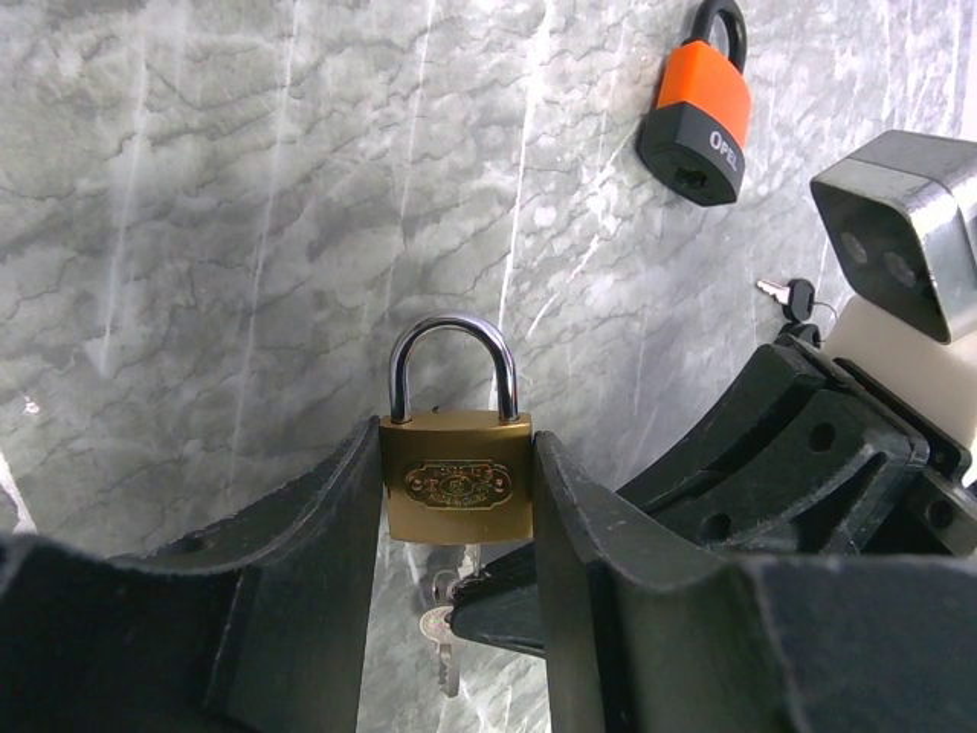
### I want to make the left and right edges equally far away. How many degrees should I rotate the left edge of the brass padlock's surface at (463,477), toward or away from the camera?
turn it toward the camera by 4°

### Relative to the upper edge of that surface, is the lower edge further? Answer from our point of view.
yes

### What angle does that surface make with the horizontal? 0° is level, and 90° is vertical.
41°

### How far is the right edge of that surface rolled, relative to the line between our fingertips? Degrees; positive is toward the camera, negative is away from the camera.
0

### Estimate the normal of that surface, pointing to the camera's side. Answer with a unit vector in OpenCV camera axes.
x=-0.02, y=0.35, z=-0.94

